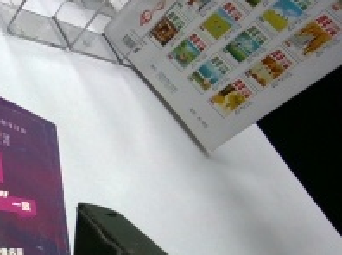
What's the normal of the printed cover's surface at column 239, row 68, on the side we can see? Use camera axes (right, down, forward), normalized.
[-0.23, 0.04, -0.97]

